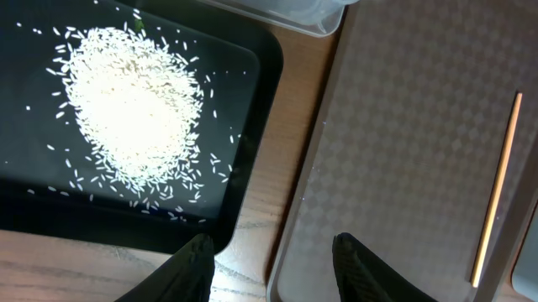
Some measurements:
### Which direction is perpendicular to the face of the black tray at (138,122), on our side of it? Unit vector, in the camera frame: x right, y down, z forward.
x=0.22, y=0.17, z=-0.96

